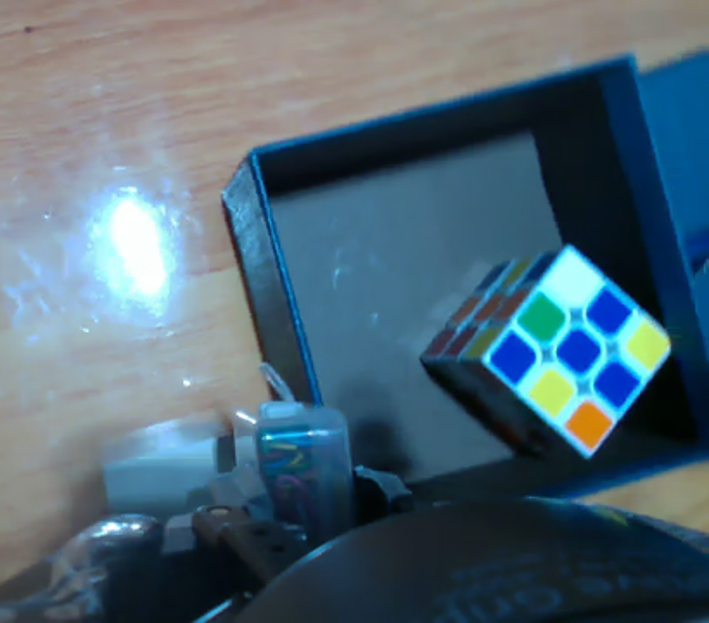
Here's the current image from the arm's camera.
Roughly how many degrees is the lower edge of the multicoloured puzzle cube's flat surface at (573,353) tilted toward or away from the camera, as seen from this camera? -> 0 degrees.
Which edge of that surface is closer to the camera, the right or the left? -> The left edge.
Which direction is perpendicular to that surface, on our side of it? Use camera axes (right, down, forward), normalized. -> (0.30, -0.05, -0.95)
